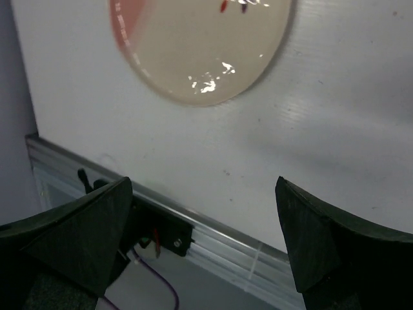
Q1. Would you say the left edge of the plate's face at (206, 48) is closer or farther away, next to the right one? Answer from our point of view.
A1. Farther away

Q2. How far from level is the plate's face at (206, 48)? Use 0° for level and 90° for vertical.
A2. 1 degree

